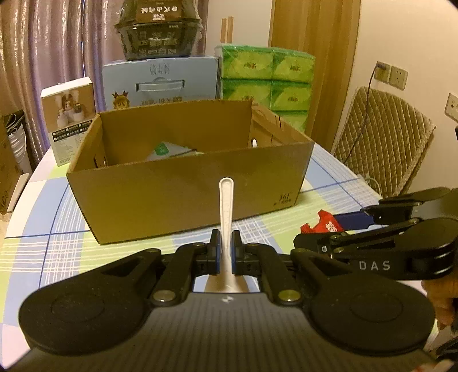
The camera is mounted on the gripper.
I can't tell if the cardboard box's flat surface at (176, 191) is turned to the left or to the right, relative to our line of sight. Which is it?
right

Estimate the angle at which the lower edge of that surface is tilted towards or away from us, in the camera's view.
40 degrees away

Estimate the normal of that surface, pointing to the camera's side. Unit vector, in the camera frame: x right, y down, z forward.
[0.35, 0.61, -0.71]

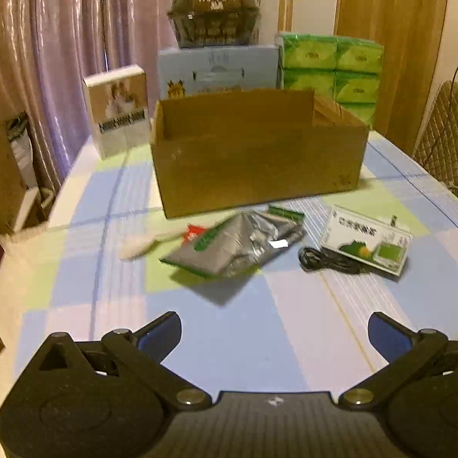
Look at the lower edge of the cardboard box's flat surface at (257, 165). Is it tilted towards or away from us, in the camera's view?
away

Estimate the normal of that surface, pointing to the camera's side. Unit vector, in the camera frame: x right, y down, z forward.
[0.21, 0.66, -0.72]

